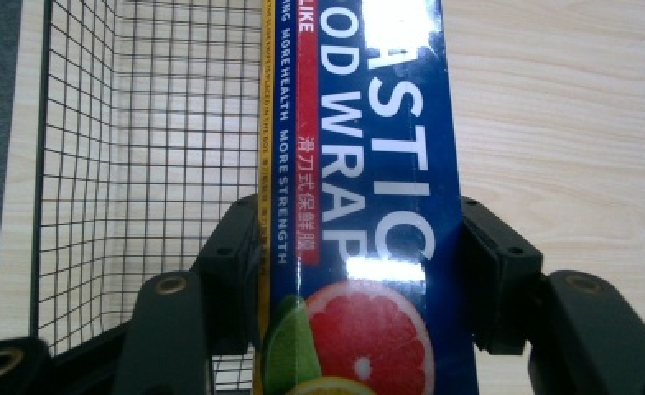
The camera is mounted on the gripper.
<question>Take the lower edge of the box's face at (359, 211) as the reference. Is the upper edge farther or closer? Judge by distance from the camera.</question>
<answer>Farther.</answer>
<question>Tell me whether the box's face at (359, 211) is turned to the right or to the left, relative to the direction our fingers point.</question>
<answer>Right.</answer>
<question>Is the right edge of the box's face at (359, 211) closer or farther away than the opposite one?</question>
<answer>Farther away.</answer>
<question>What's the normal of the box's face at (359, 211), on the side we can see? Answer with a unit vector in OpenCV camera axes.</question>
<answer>[0.16, -0.25, -0.96]</answer>
